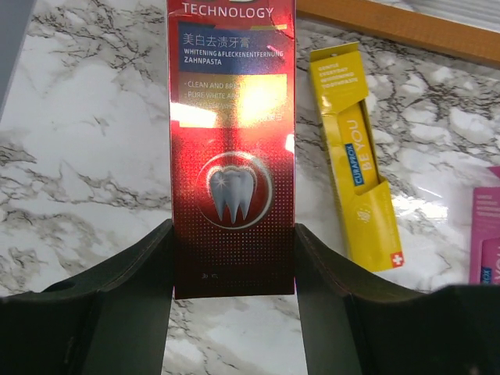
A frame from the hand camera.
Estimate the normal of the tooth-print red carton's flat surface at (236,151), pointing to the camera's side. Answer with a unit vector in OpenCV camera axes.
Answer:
x=0.11, y=0.07, z=-0.99
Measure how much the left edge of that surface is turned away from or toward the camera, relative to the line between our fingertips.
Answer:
7 degrees toward
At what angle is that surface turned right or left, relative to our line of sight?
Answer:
3 degrees right
